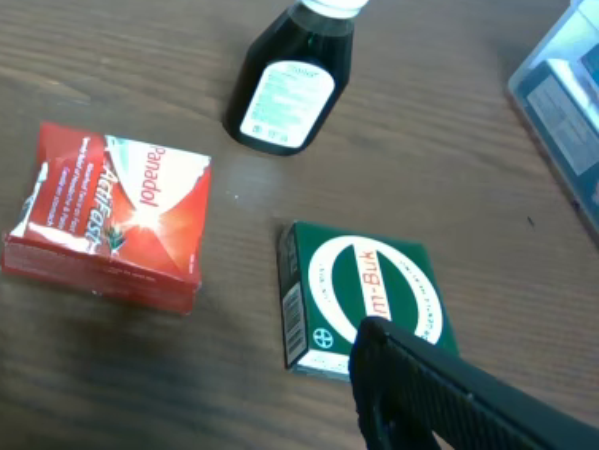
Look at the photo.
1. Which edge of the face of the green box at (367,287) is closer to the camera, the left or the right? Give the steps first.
Normal (right, down, forward): x=0.34, y=-0.56, z=-0.75
Result: The left edge.
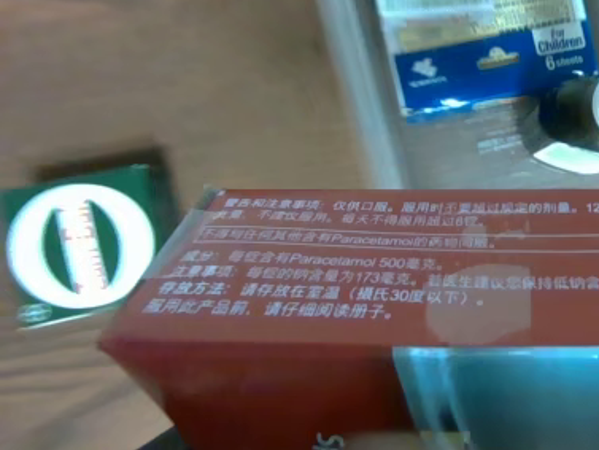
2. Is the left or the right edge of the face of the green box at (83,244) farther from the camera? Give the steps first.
Normal (right, down, forward): x=-0.27, y=0.06, z=-0.96
Result: The left edge.
